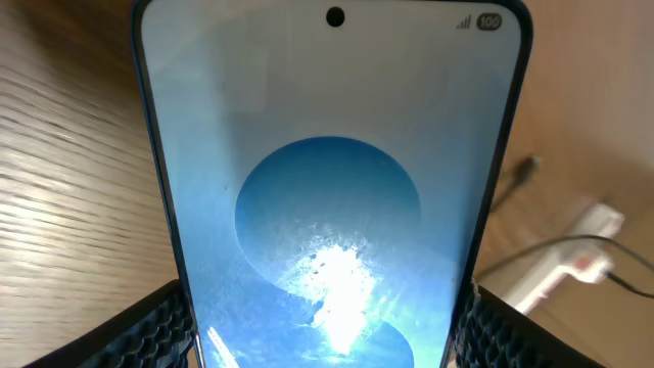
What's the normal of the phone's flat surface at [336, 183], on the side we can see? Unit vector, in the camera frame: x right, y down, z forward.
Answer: [0.00, 0.38, -0.93]
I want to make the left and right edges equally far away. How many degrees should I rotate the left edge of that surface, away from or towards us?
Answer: turn it 2 degrees away from us
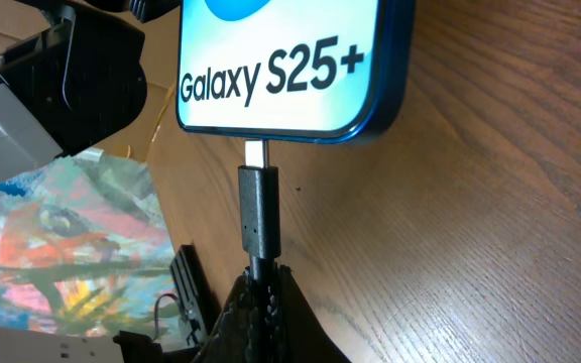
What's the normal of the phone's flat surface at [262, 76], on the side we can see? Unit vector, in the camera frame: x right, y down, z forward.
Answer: [-0.63, 0.04, -0.77]
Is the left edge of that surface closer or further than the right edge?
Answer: further
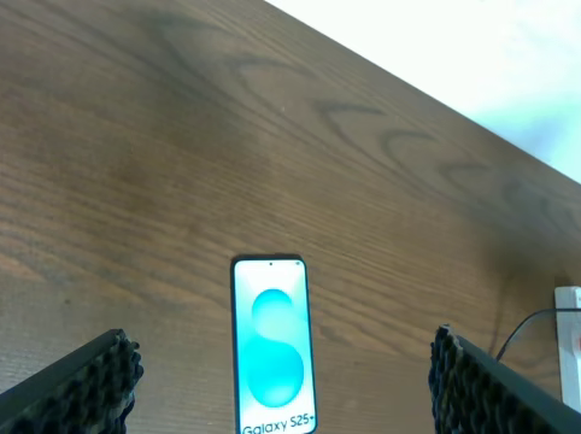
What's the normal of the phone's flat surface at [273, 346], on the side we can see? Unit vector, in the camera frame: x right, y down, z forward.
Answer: [0.44, -0.23, -0.87]
